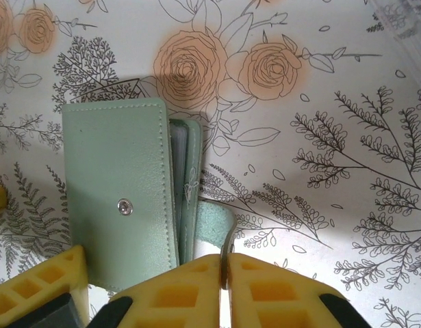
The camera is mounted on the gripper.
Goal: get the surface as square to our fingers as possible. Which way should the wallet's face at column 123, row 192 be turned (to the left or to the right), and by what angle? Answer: Turn it to the right by 24 degrees.
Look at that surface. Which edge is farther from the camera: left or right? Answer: The left edge.
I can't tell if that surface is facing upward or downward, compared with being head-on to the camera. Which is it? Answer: Downward.
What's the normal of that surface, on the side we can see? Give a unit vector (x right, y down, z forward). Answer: (-0.44, 0.17, -0.88)
